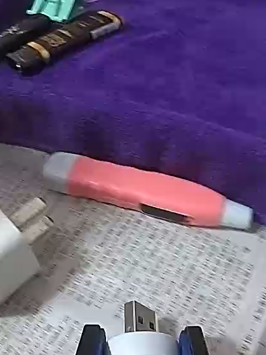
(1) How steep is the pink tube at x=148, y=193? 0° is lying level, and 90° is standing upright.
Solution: 1°
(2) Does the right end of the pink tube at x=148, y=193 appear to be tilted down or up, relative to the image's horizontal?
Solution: Down
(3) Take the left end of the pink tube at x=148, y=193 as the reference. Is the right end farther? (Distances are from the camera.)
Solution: Nope
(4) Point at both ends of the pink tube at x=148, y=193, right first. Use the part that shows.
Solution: x=253, y=221 and x=43, y=168
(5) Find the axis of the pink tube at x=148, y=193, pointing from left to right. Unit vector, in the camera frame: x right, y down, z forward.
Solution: x=0.94, y=0.23, z=-0.25
